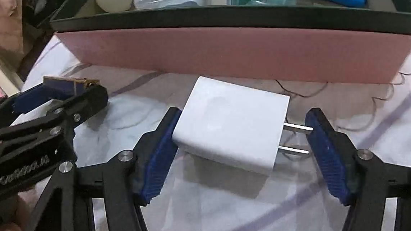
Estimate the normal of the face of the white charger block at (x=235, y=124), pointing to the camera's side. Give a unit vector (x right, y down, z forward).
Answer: (-0.20, -0.39, -0.90)
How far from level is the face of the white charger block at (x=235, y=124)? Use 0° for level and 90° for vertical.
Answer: 5°
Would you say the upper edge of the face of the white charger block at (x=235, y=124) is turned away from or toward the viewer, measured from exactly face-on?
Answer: away from the viewer
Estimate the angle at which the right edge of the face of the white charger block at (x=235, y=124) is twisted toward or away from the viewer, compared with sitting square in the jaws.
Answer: toward the viewer by 4°
